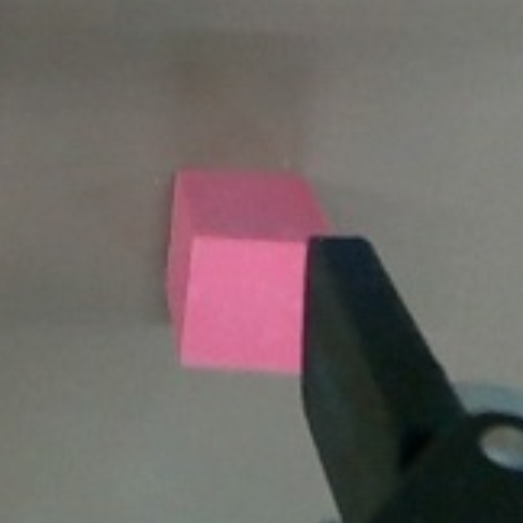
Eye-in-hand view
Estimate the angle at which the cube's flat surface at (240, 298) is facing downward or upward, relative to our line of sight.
down by 32°
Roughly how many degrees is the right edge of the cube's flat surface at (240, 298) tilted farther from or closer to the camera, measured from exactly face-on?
farther by 4°
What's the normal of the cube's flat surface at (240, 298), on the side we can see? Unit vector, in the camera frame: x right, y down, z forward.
x=0.07, y=0.50, z=-0.86
